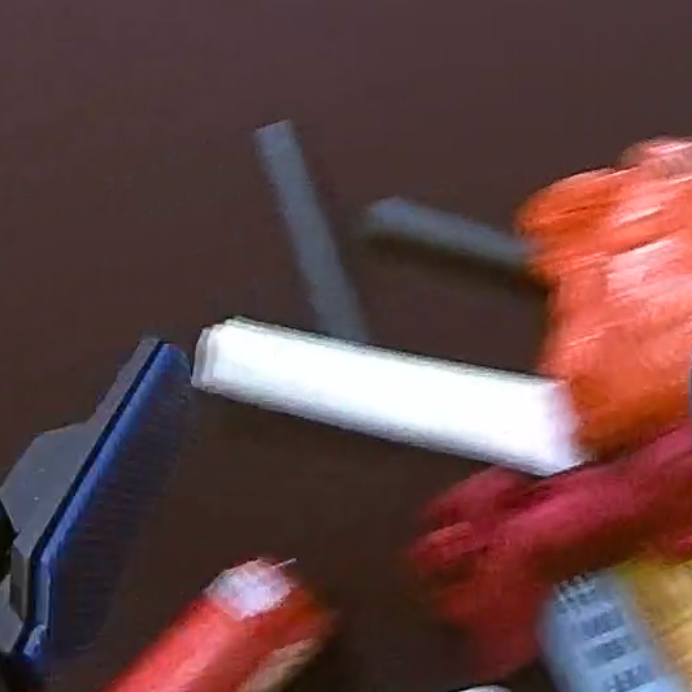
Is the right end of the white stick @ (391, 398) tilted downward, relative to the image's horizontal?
yes

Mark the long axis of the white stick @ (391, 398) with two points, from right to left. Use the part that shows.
(587, 437) and (197, 347)

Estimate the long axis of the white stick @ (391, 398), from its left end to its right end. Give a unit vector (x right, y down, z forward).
[0.97, 0.24, -0.02]

